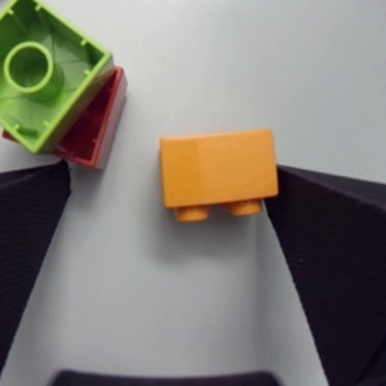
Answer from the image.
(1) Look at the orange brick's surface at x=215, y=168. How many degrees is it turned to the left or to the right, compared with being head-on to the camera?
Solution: Right by 9 deg.
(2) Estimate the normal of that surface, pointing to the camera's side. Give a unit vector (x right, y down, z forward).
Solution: [0.09, 0.03, -1.00]
